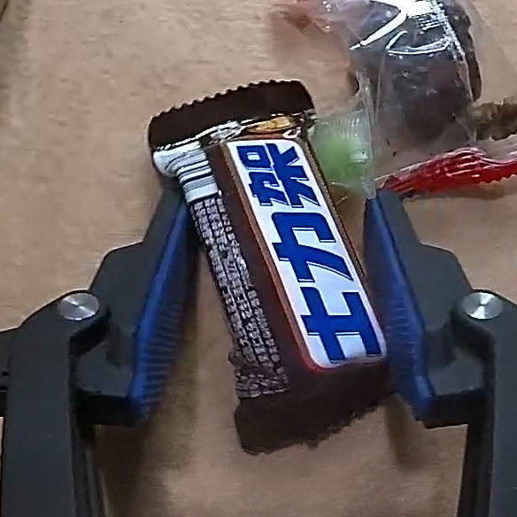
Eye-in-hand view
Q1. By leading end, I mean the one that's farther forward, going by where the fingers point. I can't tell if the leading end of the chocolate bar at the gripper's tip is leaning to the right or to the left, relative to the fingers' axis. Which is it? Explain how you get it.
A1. Ends: upper [229, 91]; lower [334, 436]
Axis, lower to upper (right, down, forward): [-0.26, -0.93, 0.27]
Fingers: [0.03, -0.59, 0.81]
Result: To the left.

